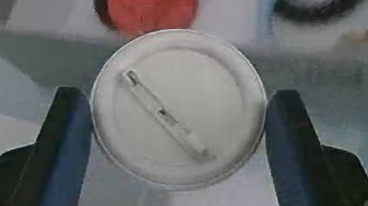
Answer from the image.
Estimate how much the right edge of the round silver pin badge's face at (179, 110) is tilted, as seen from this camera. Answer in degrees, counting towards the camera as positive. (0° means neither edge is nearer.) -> 1
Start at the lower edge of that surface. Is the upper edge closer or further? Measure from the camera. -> further
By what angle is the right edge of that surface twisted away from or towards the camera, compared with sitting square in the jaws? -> towards the camera by 1 deg
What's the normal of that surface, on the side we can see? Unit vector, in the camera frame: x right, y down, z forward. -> [0.00, -0.24, -0.97]
